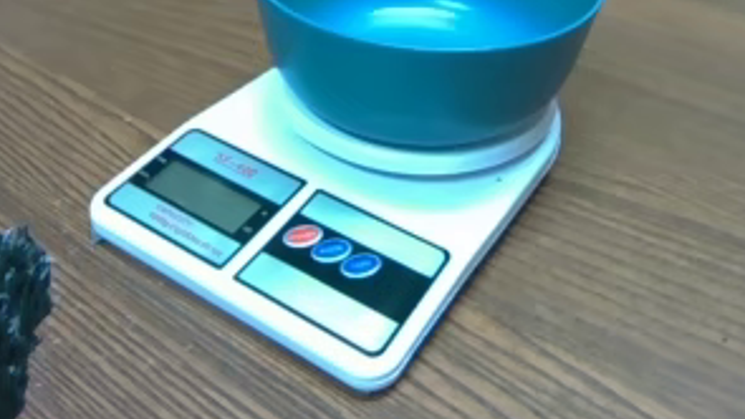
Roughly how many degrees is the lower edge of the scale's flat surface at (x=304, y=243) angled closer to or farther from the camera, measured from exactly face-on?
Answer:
closer to the camera by 41 deg
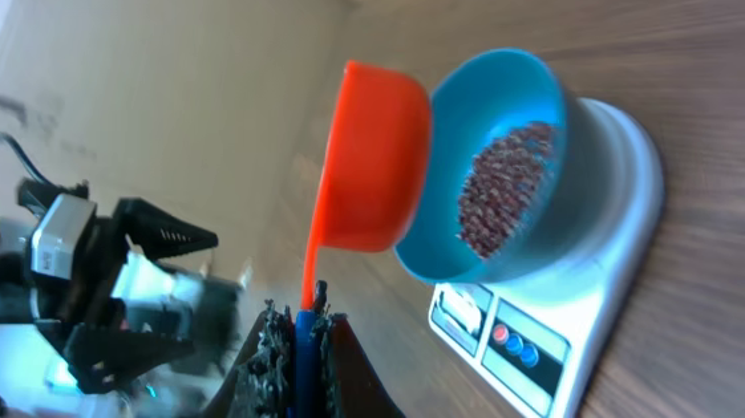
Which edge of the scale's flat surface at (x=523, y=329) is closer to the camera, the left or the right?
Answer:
the right edge
